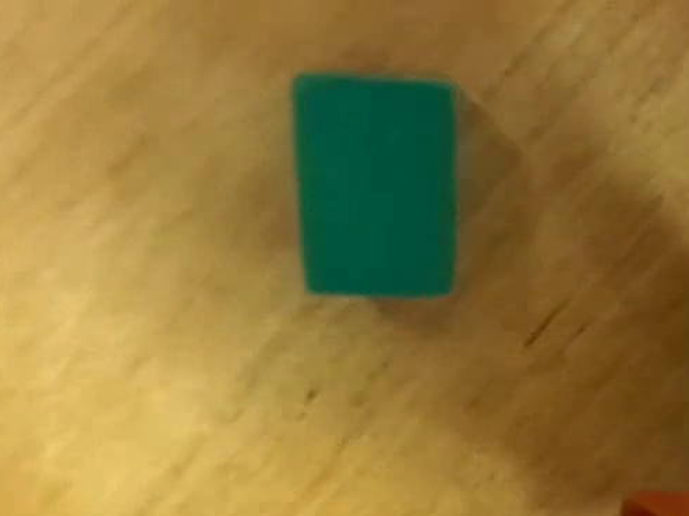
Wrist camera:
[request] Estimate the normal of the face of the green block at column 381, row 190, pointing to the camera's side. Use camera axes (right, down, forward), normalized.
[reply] x=-0.05, y=0.17, z=-0.98
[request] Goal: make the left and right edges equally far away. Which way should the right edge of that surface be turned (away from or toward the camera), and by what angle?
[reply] turn it away from the camera by 1 degree
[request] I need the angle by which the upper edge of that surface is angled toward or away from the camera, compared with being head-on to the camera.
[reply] toward the camera by 6 degrees
